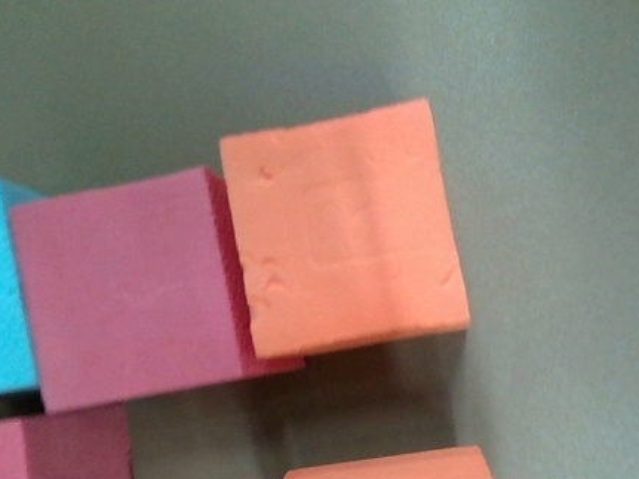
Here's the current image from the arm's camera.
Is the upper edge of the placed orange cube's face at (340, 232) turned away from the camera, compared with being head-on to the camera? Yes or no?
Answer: Yes.
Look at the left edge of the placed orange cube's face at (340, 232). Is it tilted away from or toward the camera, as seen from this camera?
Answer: Away from the camera.
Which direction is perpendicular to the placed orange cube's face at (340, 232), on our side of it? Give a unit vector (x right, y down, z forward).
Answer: x=-0.23, y=-0.18, z=-0.96
